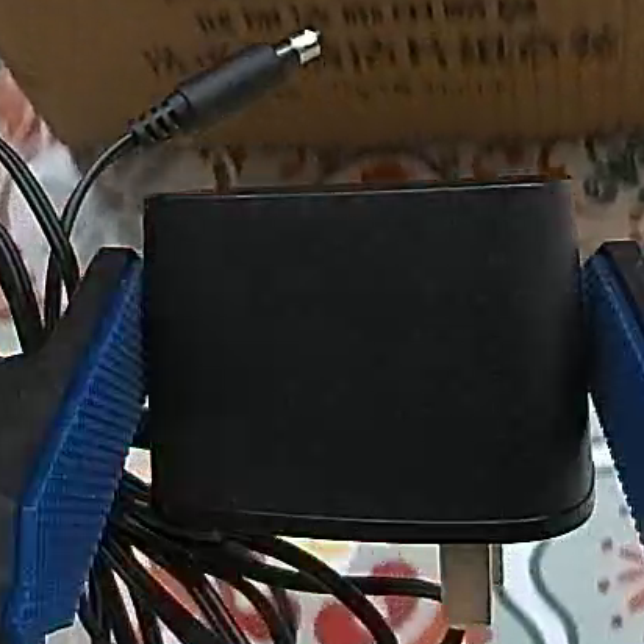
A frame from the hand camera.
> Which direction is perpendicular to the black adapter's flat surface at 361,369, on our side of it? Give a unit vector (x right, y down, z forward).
x=-0.19, y=-0.01, z=-0.98
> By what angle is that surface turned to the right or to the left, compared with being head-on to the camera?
Left by 9°
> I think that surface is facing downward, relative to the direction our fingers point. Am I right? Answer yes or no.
No
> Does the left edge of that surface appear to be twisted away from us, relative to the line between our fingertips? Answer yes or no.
Yes
